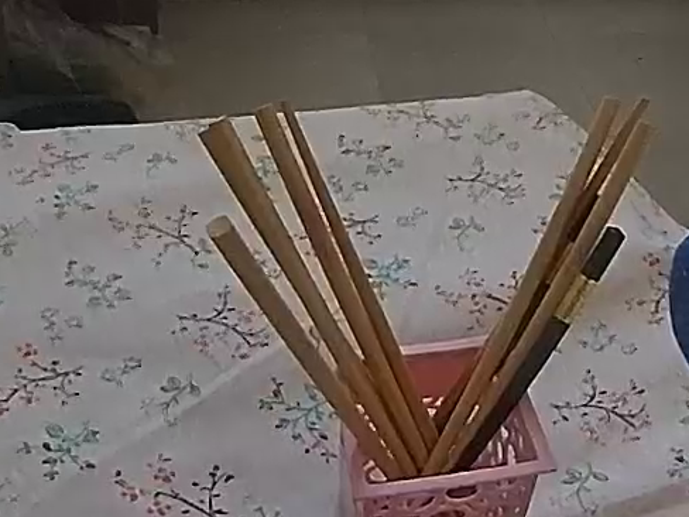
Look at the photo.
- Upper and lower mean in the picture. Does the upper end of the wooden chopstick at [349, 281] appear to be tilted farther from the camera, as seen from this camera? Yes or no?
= No.
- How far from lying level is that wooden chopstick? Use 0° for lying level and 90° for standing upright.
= 52 degrees.
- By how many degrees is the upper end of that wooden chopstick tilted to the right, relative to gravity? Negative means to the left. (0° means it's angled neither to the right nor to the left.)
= -29
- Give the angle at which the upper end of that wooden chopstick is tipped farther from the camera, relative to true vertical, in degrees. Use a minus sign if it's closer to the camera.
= 29
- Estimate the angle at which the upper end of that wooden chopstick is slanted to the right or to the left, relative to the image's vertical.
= Left by 24 degrees.
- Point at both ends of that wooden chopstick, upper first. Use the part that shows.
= [270, 103] and [430, 456]
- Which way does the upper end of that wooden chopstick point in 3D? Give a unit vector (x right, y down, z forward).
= (-0.40, -0.89, -0.22)
